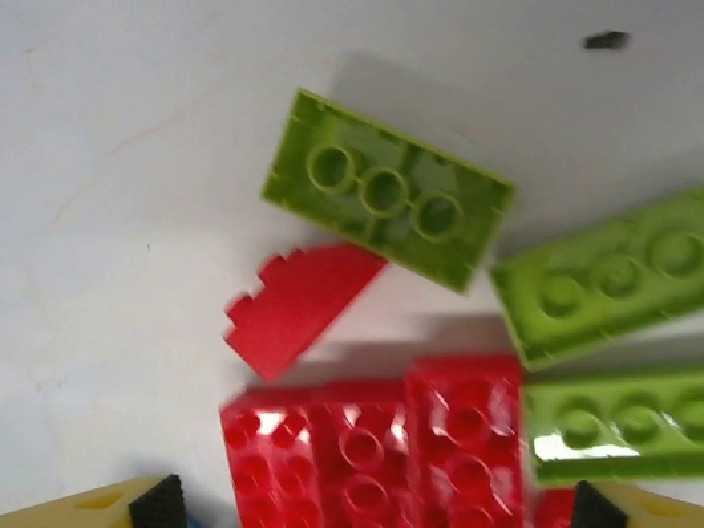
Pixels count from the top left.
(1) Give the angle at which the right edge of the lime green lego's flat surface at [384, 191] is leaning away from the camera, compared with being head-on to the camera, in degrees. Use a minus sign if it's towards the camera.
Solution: -10
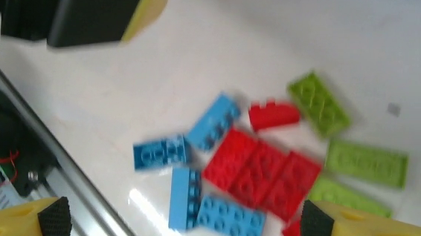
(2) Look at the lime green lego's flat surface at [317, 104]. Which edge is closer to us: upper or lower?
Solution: the lower edge
